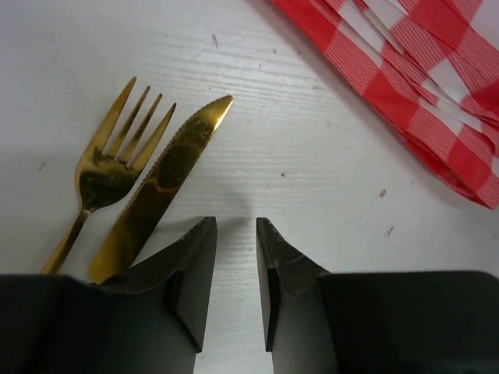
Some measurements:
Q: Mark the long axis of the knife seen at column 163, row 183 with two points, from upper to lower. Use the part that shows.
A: column 222, row 90 and column 99, row 284
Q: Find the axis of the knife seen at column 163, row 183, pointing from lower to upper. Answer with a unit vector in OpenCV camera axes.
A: [0.53, -0.85, 0.06]
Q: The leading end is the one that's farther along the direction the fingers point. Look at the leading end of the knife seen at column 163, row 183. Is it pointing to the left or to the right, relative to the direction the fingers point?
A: right
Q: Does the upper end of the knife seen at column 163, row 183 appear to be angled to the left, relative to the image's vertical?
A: nope
